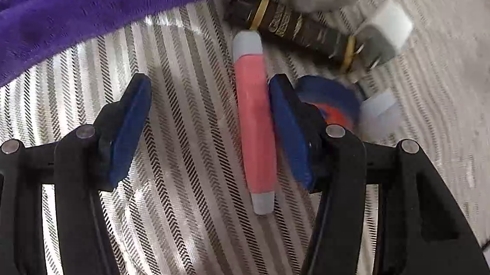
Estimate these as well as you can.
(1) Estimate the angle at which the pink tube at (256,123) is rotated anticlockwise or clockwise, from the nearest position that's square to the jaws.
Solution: 6 degrees anticlockwise
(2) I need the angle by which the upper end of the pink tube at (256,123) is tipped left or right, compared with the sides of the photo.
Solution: 6 degrees left
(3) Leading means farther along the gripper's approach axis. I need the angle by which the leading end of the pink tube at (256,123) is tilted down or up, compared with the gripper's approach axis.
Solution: 48 degrees up
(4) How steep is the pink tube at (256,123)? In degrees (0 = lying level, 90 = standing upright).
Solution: 2 degrees
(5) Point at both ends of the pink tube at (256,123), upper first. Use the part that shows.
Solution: (245,30) and (264,214)
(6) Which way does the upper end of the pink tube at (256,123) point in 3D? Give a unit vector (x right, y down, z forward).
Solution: (-0.10, -0.99, -0.02)
